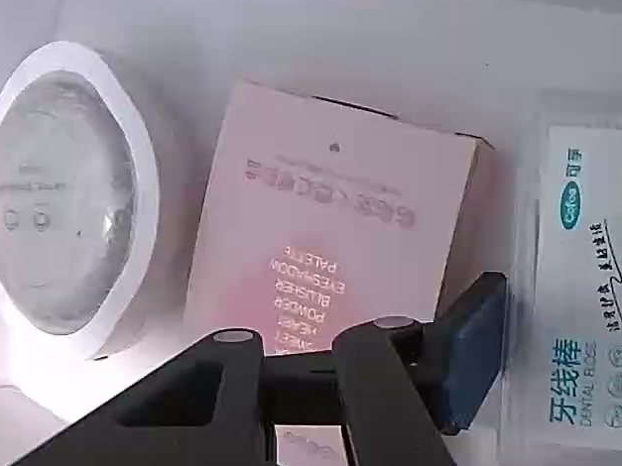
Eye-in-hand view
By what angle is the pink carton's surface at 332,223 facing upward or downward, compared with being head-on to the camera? 3° upward
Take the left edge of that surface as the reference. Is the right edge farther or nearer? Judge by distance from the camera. nearer
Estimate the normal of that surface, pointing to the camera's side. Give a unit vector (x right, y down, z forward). [-0.53, -0.03, -0.85]
